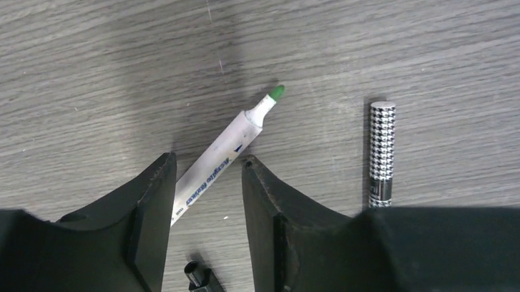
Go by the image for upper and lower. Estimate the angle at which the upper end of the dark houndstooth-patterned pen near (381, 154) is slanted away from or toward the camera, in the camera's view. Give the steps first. Ends: upper (382, 101); lower (380, 209)
Axis, lower to upper (right, down, forward): x=-0.09, y=-0.92, z=-0.38
Result: Toward the camera by 25°
